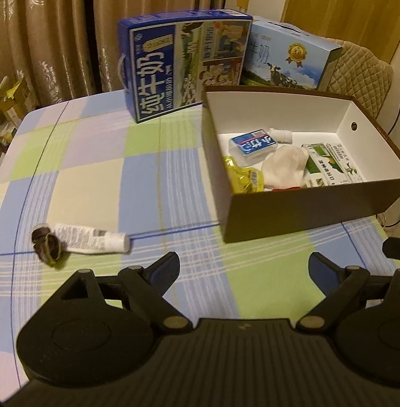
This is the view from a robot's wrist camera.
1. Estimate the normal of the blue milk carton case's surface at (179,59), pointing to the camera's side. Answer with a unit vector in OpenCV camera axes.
[0.51, 0.72, -0.47]
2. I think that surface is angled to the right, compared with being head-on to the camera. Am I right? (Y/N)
Y
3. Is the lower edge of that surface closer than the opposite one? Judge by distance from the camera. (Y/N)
N
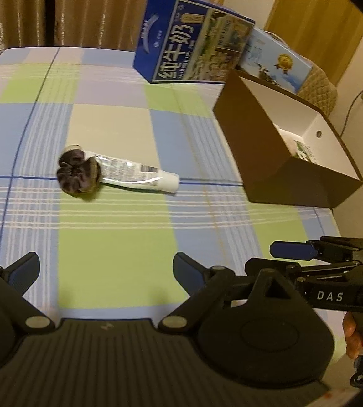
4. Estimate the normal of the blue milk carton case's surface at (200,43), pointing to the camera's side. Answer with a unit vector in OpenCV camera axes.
[0.49, 0.83, -0.27]
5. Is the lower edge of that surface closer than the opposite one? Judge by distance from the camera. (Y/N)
N
